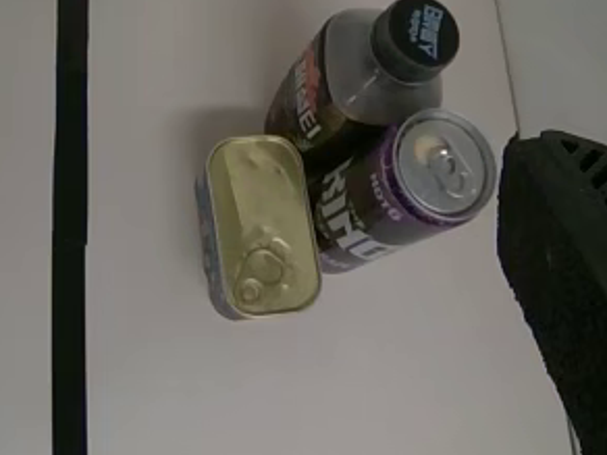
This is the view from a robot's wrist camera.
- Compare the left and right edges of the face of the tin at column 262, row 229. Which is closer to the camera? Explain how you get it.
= Normal (right, down, forward): (0.26, -0.16, -0.95)
Result: left
